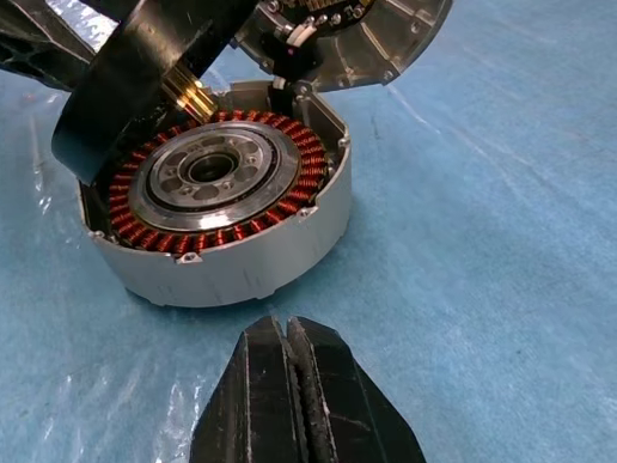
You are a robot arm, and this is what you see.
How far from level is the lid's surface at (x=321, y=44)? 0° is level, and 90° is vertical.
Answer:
88°
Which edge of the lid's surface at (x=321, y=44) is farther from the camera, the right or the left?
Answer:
left
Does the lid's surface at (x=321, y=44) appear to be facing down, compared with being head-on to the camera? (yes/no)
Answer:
yes
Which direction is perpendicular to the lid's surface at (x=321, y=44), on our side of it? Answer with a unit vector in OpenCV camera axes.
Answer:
x=-0.43, y=0.66, z=-0.62
